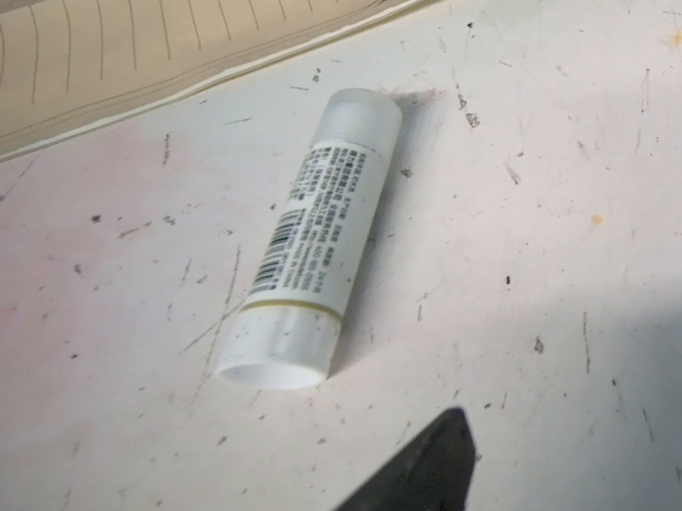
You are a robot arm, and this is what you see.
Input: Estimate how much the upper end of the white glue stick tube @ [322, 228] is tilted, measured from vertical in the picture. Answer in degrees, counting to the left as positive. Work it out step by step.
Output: Ends: upper [372, 91]; lower [264, 388]
Result: -20
